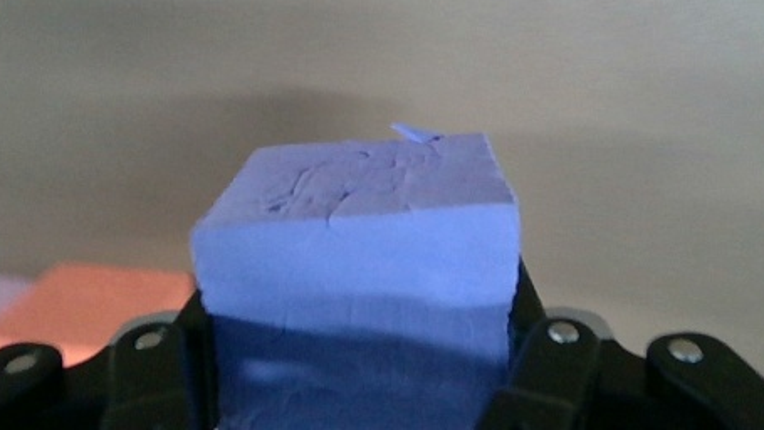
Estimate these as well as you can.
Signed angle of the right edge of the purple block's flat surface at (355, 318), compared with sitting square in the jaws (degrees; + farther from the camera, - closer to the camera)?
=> 1
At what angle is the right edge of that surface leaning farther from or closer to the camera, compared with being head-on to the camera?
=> 4° closer
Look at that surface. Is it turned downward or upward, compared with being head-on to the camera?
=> down
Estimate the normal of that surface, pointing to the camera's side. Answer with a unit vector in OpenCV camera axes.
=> (-0.02, 0.34, -0.94)
